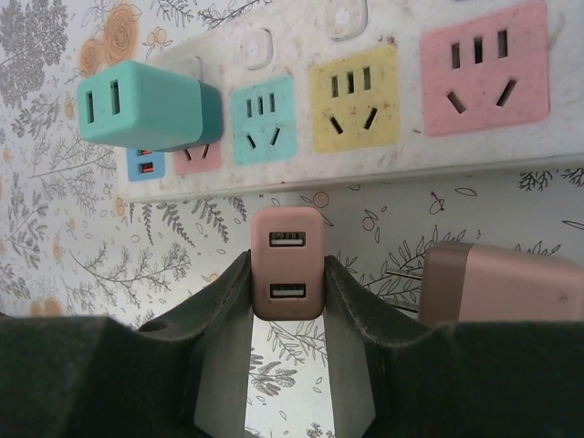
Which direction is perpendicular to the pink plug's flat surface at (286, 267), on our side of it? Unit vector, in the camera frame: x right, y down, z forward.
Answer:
x=0.06, y=0.08, z=-0.99
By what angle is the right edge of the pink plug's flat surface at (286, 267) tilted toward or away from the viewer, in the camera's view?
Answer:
Away by 3 degrees
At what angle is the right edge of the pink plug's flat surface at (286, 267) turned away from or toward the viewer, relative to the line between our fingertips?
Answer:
Away by 4 degrees
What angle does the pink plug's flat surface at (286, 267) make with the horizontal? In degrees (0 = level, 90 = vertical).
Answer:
37 degrees
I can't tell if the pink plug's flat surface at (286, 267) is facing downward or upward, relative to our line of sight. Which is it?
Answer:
Down
